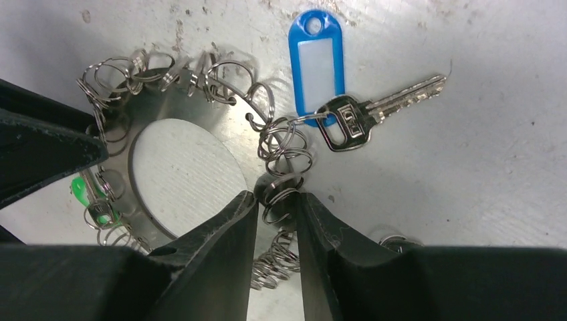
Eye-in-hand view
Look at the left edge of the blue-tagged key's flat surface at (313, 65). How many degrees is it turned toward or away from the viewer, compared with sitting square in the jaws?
19° away from the viewer
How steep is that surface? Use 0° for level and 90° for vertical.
1°
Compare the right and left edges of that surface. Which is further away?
The left edge
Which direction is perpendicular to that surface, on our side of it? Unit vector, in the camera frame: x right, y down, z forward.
(-0.32, 0.36, -0.88)
